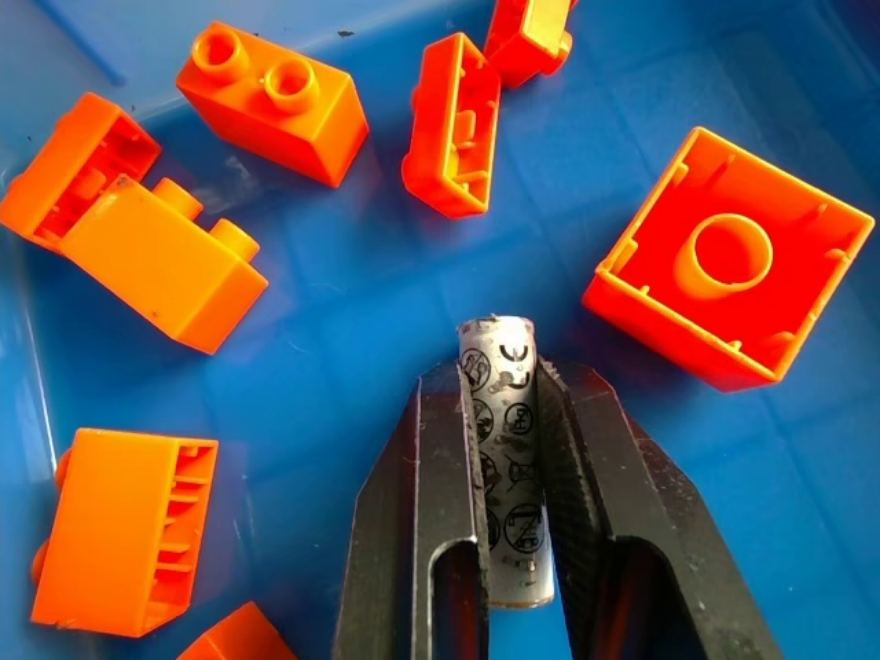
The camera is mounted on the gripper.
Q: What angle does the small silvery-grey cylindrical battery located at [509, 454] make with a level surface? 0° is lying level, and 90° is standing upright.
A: 3°.
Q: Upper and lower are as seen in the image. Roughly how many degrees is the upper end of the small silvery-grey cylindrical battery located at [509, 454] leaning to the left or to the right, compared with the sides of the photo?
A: Left by 6°.
